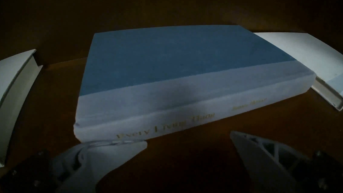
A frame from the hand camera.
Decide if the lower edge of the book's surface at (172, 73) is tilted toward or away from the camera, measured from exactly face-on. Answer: Toward
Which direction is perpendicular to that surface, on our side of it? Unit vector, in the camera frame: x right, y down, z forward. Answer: [0.03, -0.71, -0.70]
